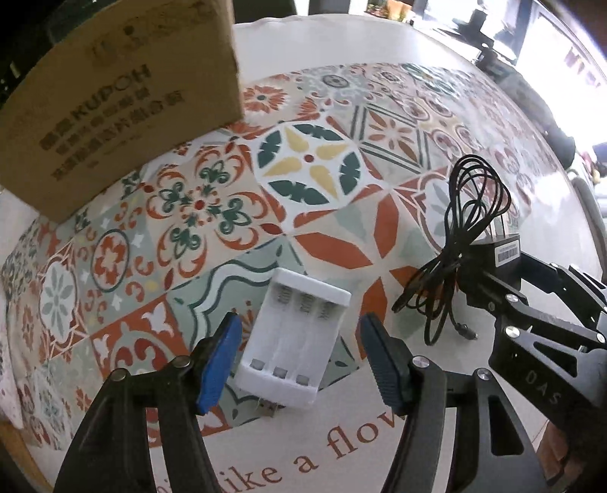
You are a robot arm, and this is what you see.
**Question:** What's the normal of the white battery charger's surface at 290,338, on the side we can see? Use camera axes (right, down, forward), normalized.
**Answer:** [0.05, -0.33, -0.94]

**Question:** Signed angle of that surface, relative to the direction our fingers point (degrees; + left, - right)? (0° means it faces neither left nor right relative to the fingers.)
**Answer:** -1

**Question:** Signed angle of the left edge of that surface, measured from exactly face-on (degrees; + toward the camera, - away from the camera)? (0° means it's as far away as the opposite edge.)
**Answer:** 0

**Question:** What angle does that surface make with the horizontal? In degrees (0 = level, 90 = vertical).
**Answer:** 1 deg

